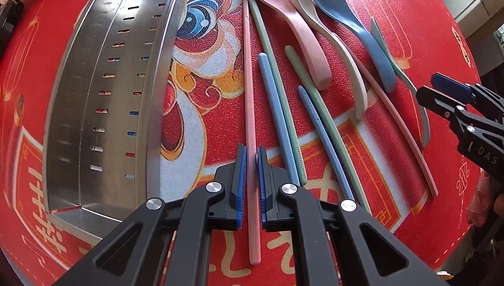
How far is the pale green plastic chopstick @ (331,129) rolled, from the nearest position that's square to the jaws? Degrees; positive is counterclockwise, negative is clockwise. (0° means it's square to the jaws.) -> 28
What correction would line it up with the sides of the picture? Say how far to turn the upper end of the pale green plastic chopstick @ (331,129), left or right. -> Turn it 26° right
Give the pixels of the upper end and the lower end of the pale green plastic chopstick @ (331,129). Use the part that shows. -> (286,46) and (367,215)
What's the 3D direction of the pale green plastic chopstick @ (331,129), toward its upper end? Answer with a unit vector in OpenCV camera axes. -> (-0.42, -0.91, 0.04)
